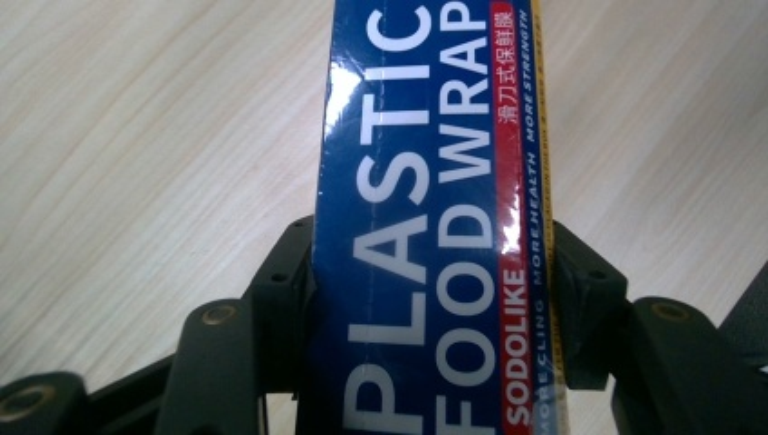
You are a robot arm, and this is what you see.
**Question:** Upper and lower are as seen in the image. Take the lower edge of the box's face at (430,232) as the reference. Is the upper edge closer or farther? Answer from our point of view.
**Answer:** farther

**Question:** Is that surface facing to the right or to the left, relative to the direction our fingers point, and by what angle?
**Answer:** 8° left

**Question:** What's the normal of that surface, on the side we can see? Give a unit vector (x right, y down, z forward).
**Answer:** (-0.13, -0.25, -0.96)

